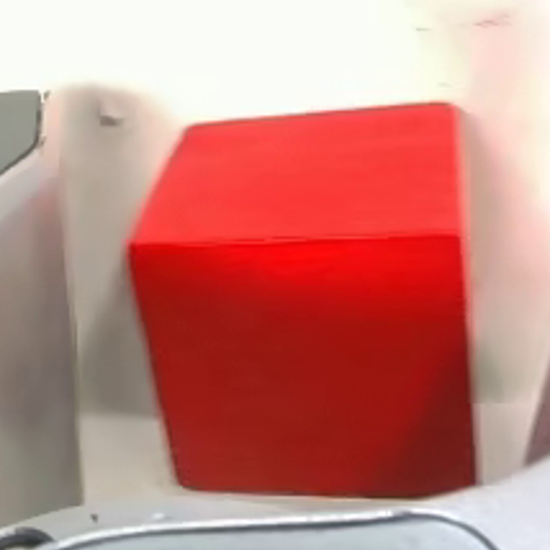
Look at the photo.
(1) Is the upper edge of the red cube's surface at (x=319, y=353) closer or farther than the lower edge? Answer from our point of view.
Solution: Closer
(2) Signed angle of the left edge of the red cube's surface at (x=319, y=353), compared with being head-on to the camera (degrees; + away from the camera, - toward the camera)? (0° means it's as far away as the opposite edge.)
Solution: 5
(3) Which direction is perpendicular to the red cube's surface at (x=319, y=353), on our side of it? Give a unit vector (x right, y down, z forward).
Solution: (-0.10, 0.47, -0.88)
